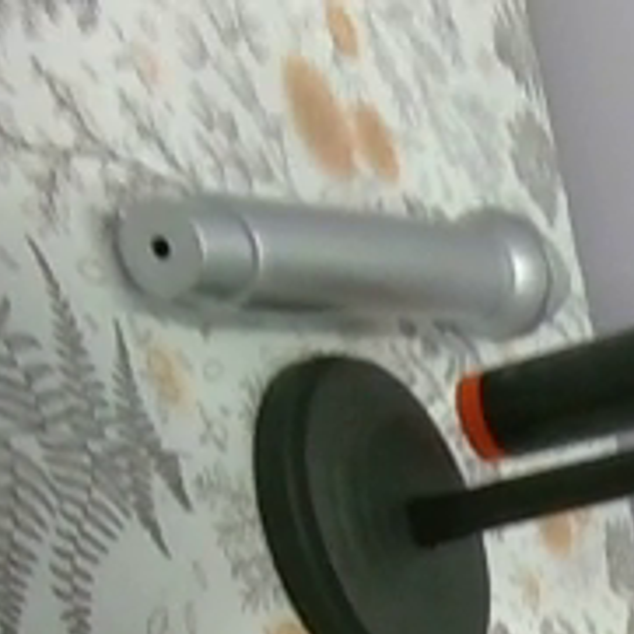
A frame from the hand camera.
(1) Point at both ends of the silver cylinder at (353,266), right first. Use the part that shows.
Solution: (565,282) and (119,247)
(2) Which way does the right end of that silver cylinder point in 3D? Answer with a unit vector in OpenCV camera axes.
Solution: [0.54, -0.03, 0.84]
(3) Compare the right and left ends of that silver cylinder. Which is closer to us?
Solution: Left.
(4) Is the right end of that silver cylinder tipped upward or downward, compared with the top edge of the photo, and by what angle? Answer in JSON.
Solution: {"direction": "down", "degrees": 4}
